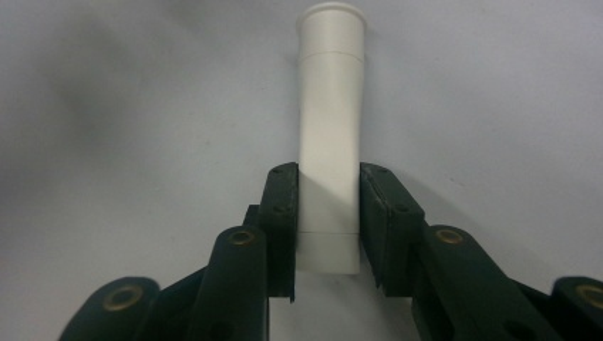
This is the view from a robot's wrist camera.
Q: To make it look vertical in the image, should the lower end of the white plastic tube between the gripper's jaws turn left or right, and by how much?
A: turn it right by 1 deg
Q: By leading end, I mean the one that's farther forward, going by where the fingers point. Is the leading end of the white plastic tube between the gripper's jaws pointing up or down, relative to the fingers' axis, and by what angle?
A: up by 65 deg
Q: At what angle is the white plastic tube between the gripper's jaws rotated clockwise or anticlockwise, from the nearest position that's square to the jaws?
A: clockwise by 2 deg
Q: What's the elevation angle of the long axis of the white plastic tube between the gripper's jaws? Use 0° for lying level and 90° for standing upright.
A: 4 deg
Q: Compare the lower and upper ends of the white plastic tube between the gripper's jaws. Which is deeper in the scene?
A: upper
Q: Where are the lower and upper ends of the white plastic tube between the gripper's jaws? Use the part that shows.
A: (326, 273) and (331, 2)
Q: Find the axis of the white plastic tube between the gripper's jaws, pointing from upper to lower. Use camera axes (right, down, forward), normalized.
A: x=-0.03, y=0.99, z=-0.12
